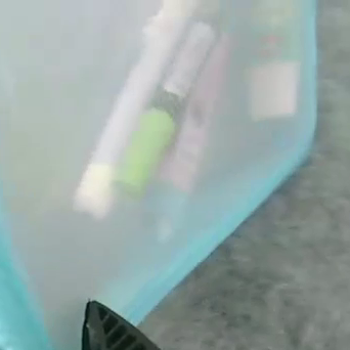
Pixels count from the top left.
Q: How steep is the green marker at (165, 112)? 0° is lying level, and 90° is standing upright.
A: 8°
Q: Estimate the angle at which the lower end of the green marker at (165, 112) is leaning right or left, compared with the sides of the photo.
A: Left by 26°
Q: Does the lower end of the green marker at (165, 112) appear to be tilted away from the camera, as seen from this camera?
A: Nope
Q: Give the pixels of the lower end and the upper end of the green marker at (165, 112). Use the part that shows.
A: (127, 190) and (207, 23)
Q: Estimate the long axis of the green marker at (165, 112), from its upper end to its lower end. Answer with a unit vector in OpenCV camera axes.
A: x=-0.37, y=0.83, z=-0.42
